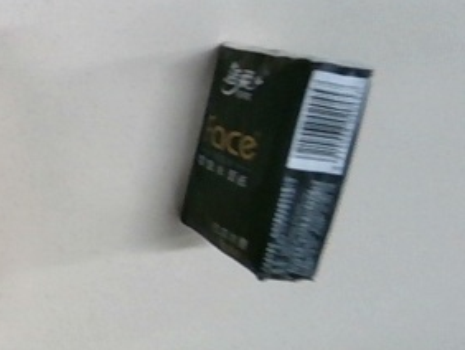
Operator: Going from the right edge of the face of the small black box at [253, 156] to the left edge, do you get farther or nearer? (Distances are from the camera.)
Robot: Farther
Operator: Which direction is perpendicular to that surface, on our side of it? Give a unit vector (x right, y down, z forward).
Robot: (-0.83, -0.08, -0.55)
